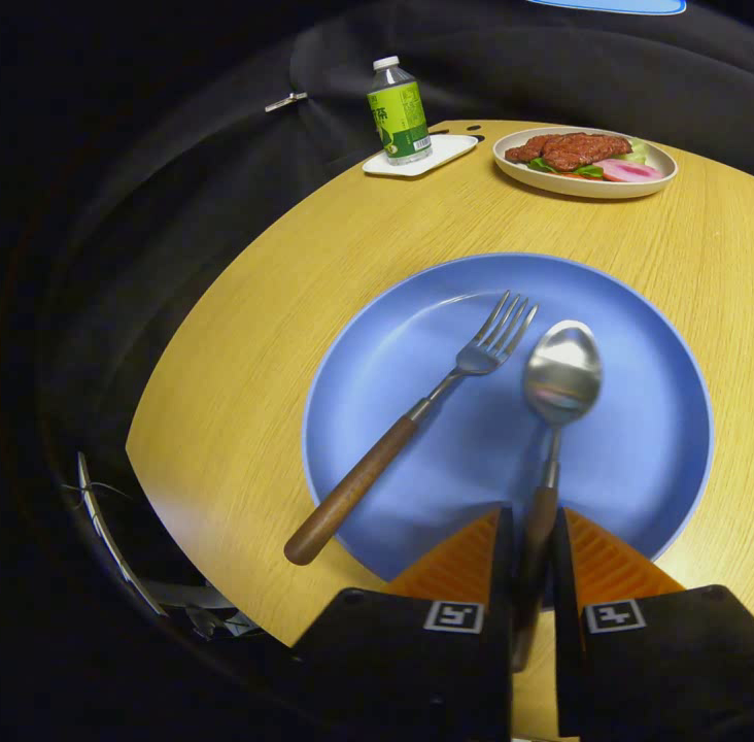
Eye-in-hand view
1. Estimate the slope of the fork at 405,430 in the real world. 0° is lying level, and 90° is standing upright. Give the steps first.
Ends: upper 535,303; lower 291,562
Axis, lower to upper (right, down, forward): (0.69, -0.67, 0.28)
Up: (-0.42, -0.44, -0.79)
Result: 13 degrees
